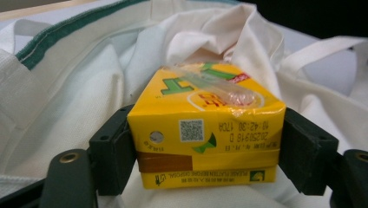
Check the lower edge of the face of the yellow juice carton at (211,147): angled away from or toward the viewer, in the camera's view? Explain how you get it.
Normal (right, down, forward): x=-0.02, y=0.31, z=-0.95
Result: Away.
